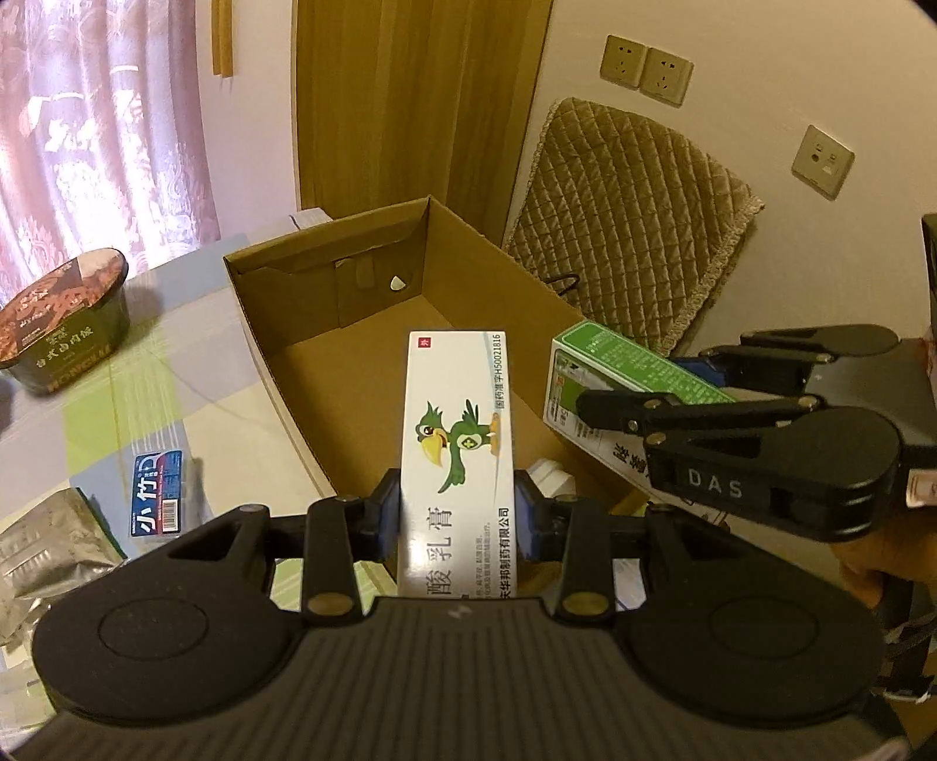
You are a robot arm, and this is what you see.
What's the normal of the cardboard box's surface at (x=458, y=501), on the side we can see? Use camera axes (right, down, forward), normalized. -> (0.01, -0.43, -0.90)
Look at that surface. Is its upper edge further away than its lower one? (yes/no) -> Yes
